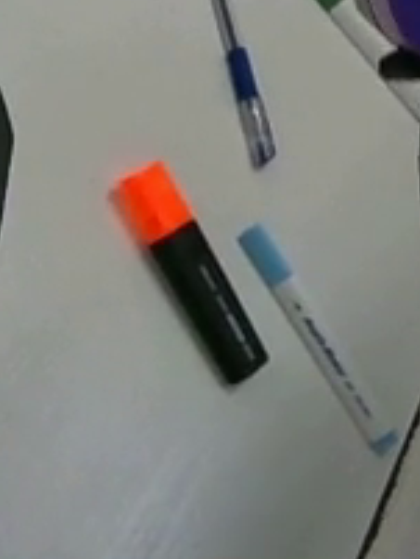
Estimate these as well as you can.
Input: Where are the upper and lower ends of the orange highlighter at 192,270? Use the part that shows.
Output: 134,171 and 251,373
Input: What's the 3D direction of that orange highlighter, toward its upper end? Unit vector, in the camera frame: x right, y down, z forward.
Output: (-0.52, -0.86, -0.04)
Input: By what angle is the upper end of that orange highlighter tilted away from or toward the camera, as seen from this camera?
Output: Toward the camera by 1 degree
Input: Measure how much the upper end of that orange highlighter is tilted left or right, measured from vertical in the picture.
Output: Left by 30 degrees
